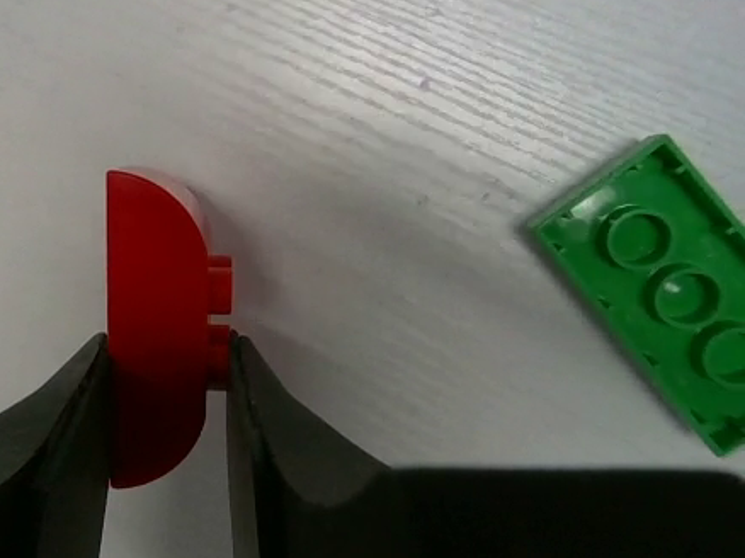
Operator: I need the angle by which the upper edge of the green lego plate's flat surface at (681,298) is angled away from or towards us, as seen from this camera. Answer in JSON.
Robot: {"direction": "towards", "degrees": 14}
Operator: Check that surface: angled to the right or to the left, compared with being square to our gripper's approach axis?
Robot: Left.
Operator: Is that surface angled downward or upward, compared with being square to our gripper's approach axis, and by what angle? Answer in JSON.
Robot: {"direction": "up", "degrees": 39}
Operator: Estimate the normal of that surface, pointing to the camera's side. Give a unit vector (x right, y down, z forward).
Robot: [-0.05, 0.20, -0.98]
